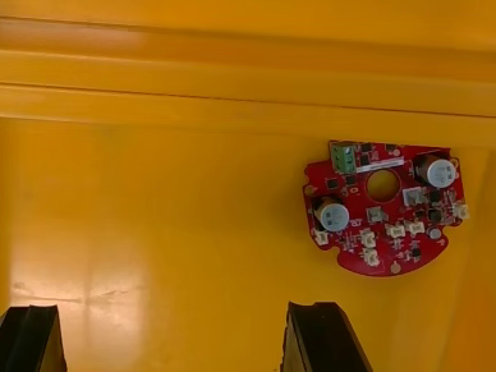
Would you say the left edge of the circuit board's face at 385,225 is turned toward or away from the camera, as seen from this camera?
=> Toward.
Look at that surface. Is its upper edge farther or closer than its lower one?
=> Closer.
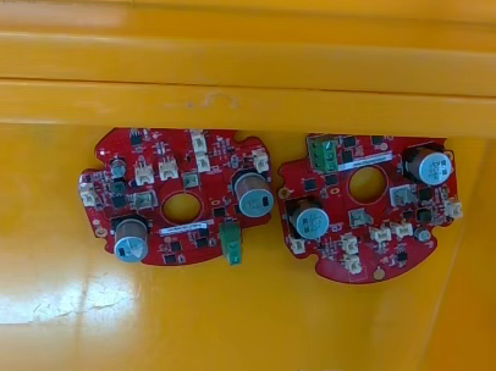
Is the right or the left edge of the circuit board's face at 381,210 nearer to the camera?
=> Left.
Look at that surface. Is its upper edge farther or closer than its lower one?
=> Closer.
